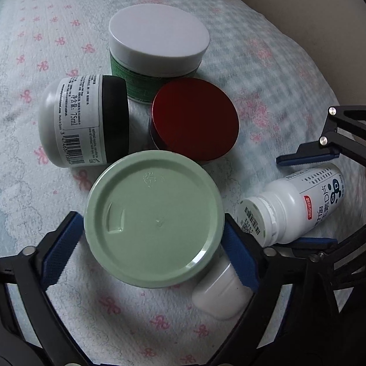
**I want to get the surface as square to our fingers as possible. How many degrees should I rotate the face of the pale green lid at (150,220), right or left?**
Turn it left by 5°

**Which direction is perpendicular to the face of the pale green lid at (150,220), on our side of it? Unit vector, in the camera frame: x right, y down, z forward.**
x=0.26, y=-0.07, z=-0.96

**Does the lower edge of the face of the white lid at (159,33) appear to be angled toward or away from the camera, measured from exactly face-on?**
Toward

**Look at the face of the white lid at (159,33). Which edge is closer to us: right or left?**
Left

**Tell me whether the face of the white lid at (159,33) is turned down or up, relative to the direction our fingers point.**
Up

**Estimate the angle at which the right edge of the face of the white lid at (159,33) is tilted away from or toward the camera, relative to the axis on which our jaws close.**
Away by 6°

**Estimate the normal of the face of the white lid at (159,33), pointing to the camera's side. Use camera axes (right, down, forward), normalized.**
x=0.29, y=-0.08, z=-0.95

